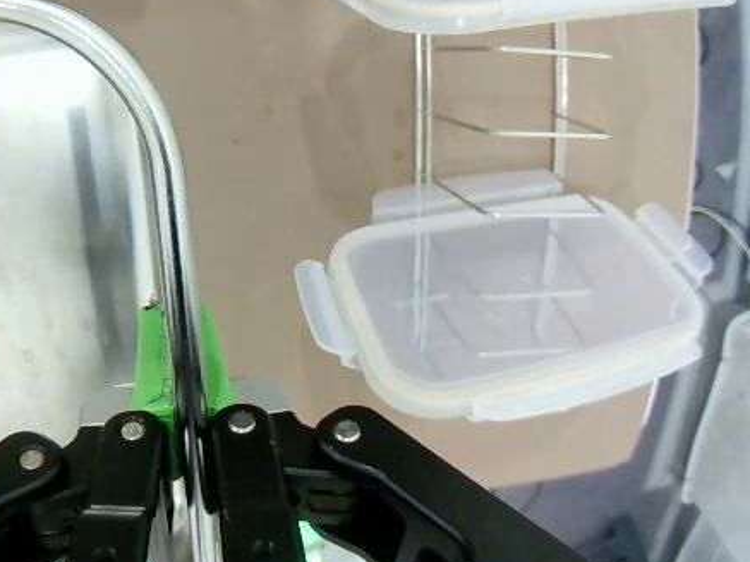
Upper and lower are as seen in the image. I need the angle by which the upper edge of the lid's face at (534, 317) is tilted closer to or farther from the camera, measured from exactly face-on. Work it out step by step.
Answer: Normal (right, down, forward): x=-0.01, y=-0.87, z=-0.49
Result: 58 degrees farther
